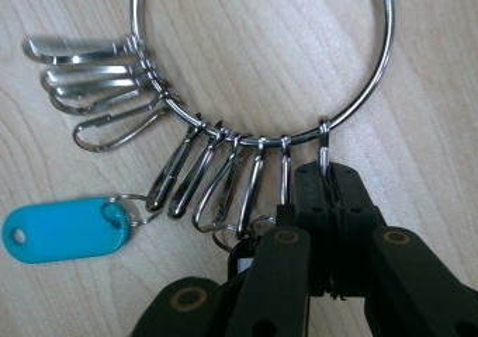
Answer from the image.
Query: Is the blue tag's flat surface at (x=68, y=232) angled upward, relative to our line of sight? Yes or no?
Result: no
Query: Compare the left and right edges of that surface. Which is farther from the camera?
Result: left
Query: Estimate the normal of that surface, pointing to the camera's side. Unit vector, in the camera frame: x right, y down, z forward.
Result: (-0.14, 0.10, -0.99)
